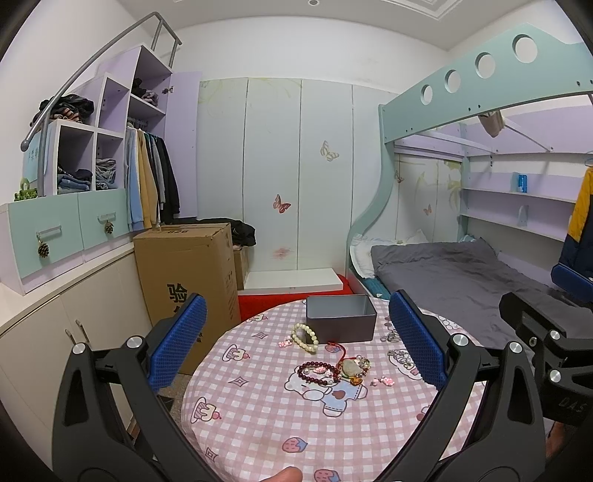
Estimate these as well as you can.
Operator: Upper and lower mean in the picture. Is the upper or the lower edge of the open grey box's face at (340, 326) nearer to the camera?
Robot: upper
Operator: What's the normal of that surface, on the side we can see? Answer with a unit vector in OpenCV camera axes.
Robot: [-0.03, 0.23, -0.97]
